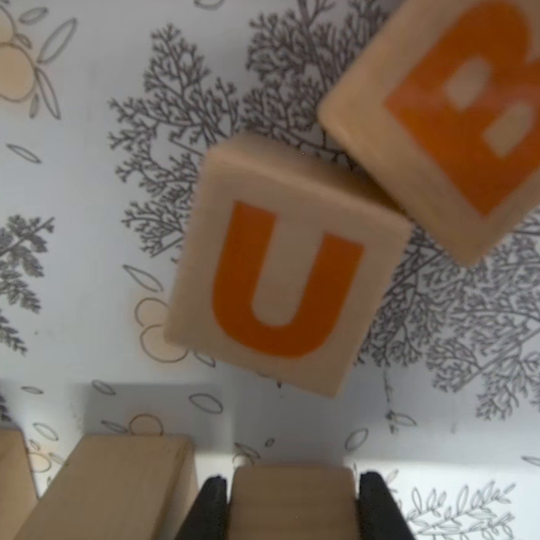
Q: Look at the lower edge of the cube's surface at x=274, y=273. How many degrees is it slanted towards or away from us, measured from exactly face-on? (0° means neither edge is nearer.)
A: Away from us by 22°.
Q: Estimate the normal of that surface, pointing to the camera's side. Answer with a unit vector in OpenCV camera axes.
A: (-0.09, 0.37, -0.92)
